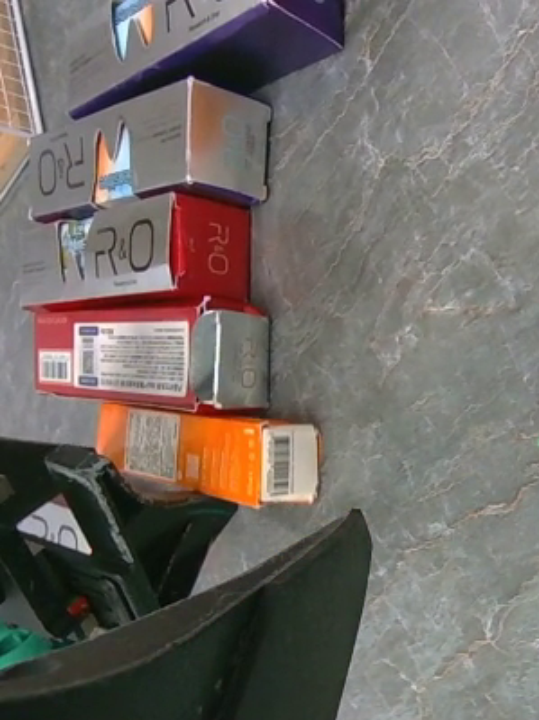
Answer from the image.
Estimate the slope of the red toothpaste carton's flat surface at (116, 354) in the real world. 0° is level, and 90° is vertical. 3 degrees.
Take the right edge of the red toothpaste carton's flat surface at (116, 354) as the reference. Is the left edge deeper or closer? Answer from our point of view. Deeper.
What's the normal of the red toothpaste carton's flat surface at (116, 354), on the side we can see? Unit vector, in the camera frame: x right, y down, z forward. (-0.82, -0.08, -0.57)
